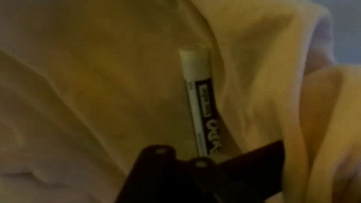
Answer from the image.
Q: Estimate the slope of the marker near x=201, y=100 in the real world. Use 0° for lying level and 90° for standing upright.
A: 6°
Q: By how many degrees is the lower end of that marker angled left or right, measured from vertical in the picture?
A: 12° right
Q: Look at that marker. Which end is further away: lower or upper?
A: the lower end
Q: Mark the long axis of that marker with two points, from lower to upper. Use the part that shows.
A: x=213, y=154 and x=190, y=45
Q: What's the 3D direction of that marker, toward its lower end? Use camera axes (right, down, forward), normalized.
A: x=0.21, y=0.93, z=0.30
